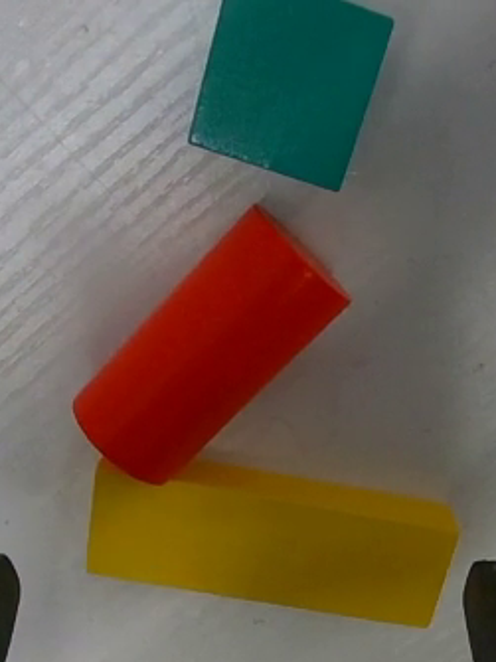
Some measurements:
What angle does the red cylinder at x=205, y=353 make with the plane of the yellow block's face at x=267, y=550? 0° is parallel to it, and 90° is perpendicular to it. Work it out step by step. Ends: upper x=302, y=245; lower x=109, y=460
Axis, lower to upper (right, down, forward): (0.67, -0.72, -0.19)
Other normal: (-0.01, 0.22, -0.98)
Result: 1 degree
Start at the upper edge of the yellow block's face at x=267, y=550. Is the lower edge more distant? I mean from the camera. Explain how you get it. Normal (right, down, forward): (-0.01, 0.22, -0.98)
Result: Yes
